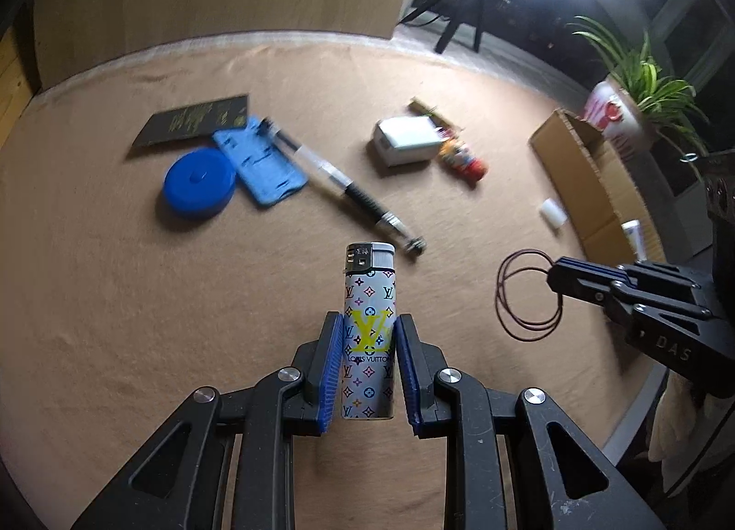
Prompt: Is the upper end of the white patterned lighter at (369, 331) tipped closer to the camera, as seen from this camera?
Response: Nope

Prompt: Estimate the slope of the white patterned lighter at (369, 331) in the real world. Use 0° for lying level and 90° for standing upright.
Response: 1 degree

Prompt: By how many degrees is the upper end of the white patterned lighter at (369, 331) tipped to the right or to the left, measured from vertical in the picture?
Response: 2 degrees to the right

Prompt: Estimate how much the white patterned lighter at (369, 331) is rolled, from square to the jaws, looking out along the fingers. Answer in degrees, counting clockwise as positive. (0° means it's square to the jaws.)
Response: 3

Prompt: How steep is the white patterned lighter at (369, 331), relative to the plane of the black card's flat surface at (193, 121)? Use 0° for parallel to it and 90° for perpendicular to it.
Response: 5 degrees

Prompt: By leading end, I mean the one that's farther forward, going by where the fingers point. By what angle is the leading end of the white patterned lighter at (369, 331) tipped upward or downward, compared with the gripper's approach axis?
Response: 49 degrees upward

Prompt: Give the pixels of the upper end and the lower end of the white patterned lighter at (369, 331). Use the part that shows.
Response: (373, 242) and (365, 420)

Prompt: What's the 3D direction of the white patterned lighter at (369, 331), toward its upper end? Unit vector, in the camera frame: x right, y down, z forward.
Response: x=0.04, y=-0.93, z=0.36

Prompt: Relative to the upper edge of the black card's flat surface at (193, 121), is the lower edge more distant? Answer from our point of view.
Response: Nope

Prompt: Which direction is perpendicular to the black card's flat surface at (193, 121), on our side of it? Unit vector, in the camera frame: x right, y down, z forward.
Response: x=0.20, y=-0.42, z=-0.88

